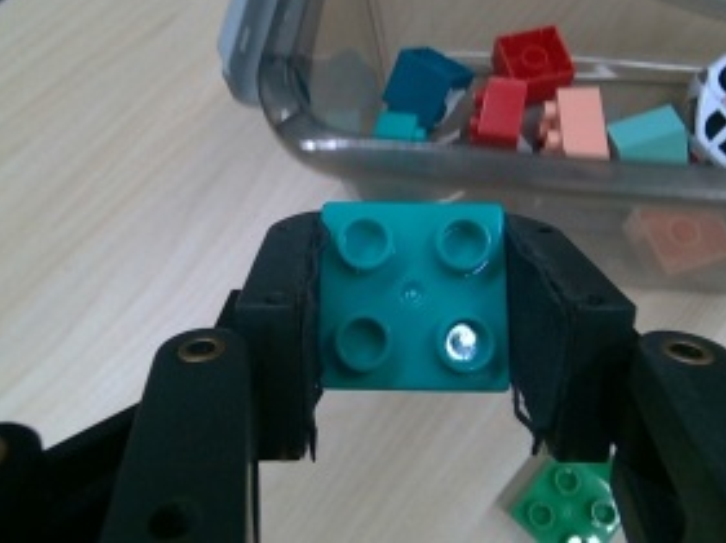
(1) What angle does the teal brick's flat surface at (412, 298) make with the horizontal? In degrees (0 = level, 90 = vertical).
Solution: 12 degrees.
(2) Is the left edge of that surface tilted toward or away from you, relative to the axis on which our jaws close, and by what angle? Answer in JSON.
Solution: {"direction": "away", "degrees": 2}
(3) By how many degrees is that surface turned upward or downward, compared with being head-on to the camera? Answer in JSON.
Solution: {"direction": "up", "degrees": 5}
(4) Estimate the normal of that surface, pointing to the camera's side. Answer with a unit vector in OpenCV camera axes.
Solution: x=-0.03, y=-0.14, z=-0.99
